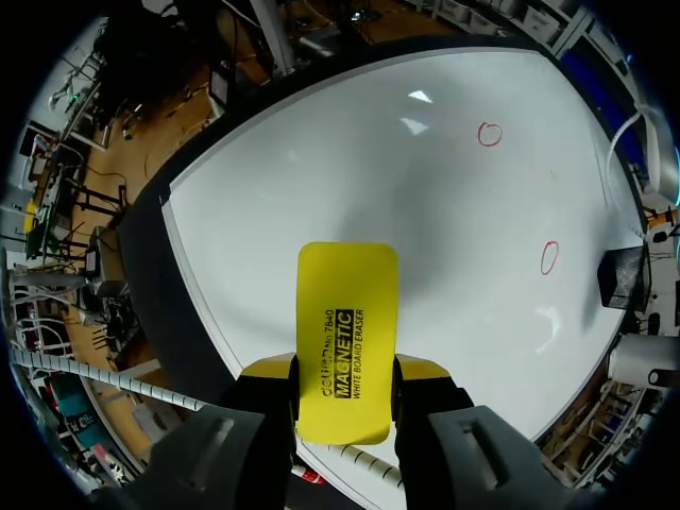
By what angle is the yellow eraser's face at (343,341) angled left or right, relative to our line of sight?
2° left
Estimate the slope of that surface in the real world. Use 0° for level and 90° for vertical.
6°
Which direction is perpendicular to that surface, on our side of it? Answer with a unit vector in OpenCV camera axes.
[-0.06, -0.18, -0.98]
